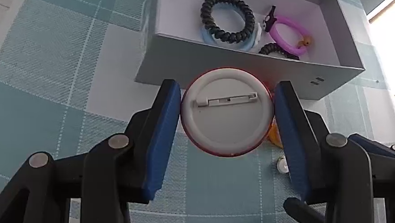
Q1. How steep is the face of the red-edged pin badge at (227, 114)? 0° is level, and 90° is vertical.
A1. 26°.

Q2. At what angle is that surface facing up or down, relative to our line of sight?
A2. 13° up.

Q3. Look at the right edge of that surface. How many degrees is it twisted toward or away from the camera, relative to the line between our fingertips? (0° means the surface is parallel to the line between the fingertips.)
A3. 0°.

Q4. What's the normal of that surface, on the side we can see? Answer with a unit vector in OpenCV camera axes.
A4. x=-0.08, y=-0.24, z=-0.97

